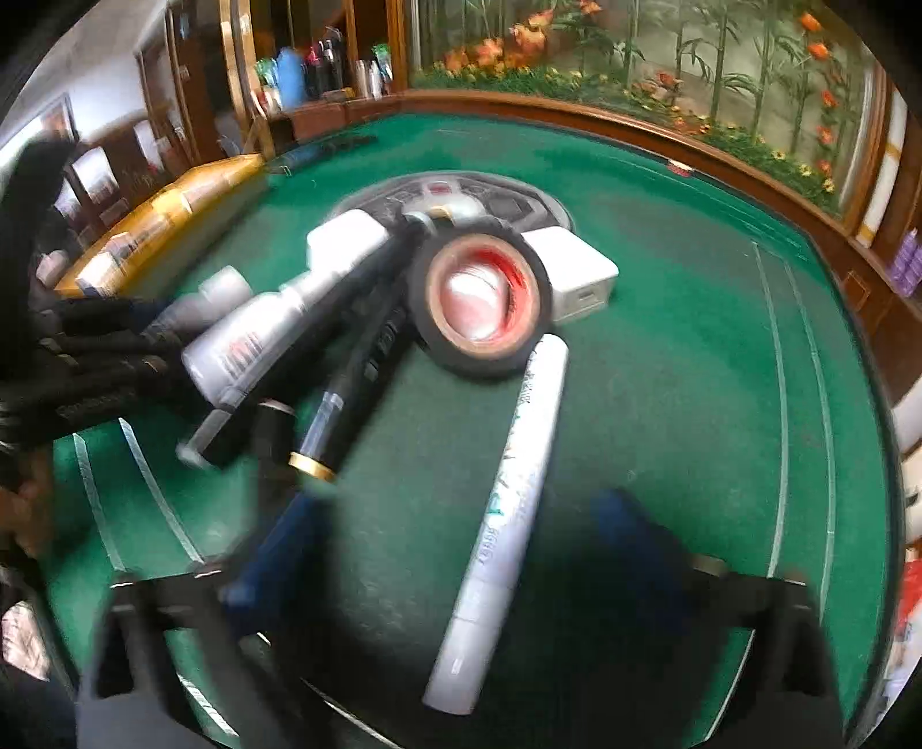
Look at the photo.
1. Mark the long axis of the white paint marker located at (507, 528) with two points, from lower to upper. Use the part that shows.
(443, 711) and (553, 335)
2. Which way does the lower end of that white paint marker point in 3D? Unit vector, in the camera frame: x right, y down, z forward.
[-0.30, 0.78, -0.55]
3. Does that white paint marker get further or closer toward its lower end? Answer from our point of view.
closer
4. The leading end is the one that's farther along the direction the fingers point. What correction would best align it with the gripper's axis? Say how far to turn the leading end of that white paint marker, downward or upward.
turn it 42° down
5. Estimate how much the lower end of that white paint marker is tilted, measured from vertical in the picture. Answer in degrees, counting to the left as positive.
16
